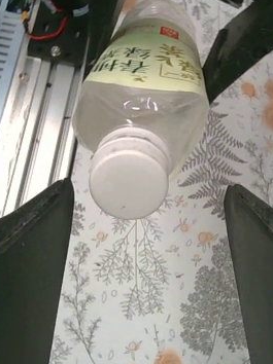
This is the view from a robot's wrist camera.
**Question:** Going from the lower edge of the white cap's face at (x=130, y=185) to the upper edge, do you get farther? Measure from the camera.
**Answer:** no

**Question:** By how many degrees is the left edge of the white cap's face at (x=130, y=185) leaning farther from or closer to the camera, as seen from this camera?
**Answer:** 0°

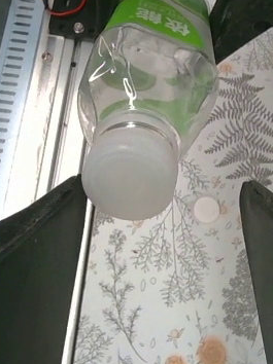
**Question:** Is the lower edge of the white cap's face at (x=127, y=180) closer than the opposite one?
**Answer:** no

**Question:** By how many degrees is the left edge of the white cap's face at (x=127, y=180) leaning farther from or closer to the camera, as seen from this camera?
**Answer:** farther by 5°

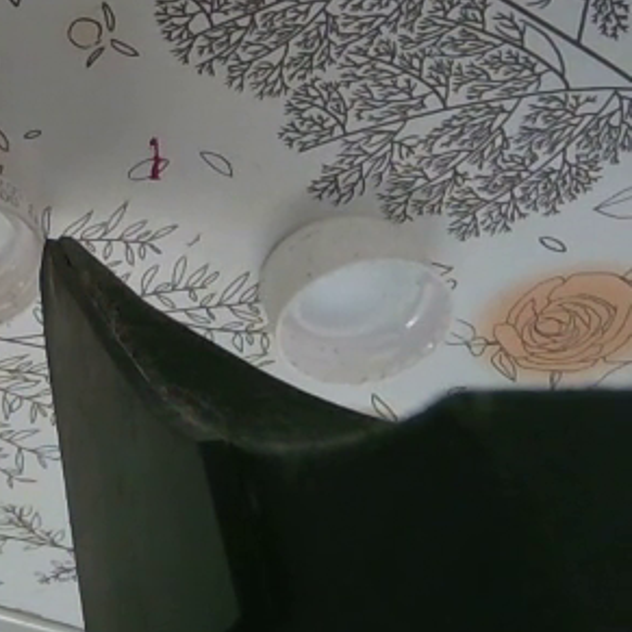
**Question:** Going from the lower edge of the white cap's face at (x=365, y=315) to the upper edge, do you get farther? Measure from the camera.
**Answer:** no

